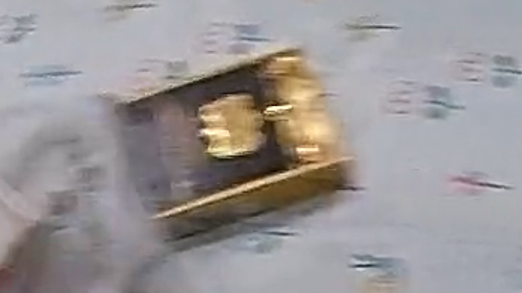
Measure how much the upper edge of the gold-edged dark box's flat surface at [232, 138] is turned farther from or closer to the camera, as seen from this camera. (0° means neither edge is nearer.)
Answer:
39° farther
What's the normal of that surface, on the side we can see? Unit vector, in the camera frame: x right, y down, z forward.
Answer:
(-0.14, -0.61, -0.78)
